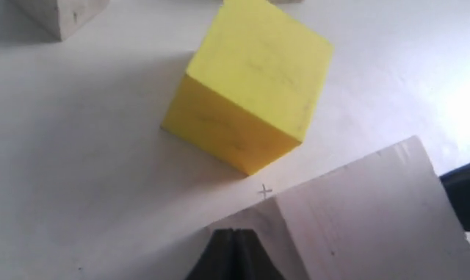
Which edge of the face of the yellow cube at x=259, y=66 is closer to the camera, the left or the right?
left
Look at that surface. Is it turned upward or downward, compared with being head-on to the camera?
up
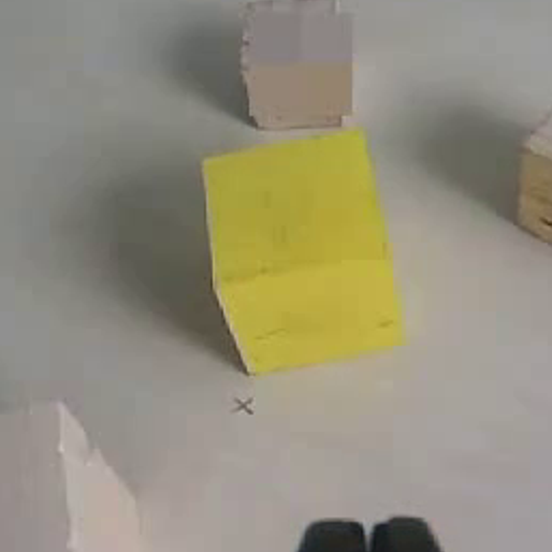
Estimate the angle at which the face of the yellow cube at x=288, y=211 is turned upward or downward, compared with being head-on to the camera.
up by 39 deg
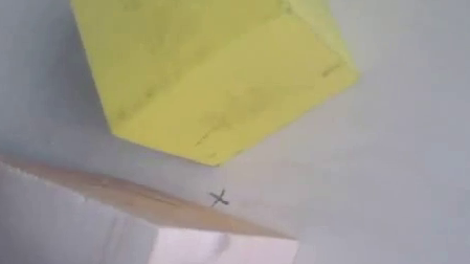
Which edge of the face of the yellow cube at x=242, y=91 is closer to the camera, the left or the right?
left
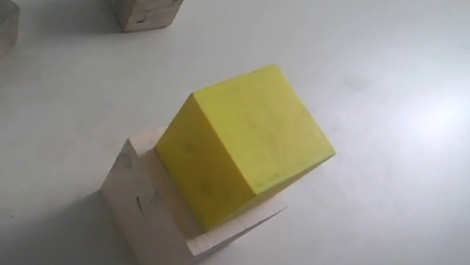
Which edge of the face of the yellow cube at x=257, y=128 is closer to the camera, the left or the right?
left
